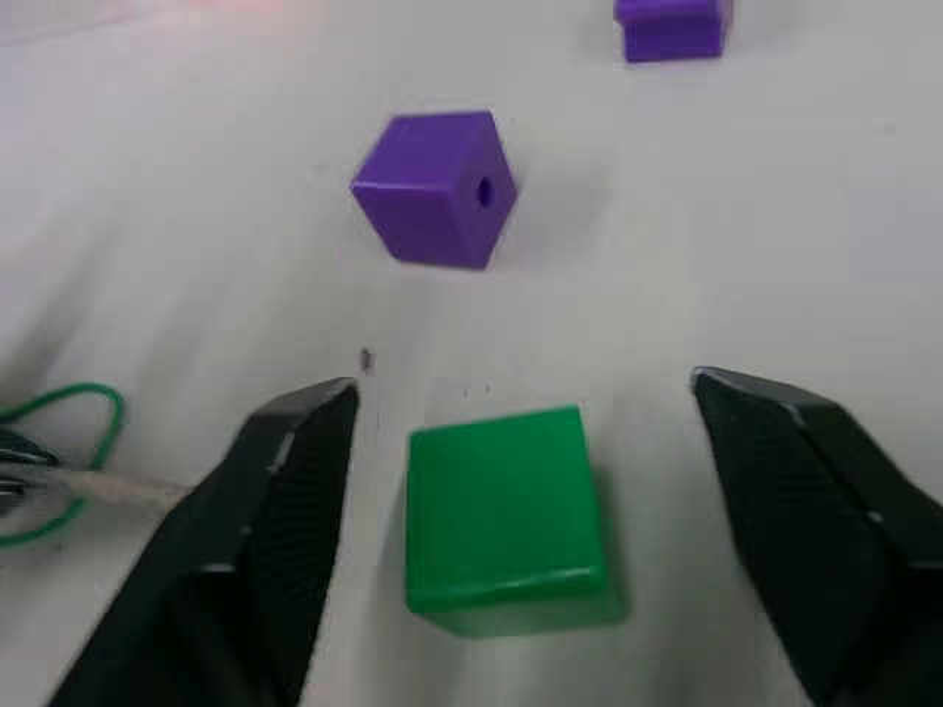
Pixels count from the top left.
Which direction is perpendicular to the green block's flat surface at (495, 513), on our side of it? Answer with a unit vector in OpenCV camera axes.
[-0.30, -0.53, -0.79]

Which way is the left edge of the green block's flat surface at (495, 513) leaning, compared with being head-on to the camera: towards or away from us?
Away.

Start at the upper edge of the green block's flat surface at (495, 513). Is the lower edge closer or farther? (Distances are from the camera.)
Closer.

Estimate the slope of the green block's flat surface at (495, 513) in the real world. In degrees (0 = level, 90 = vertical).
1°.

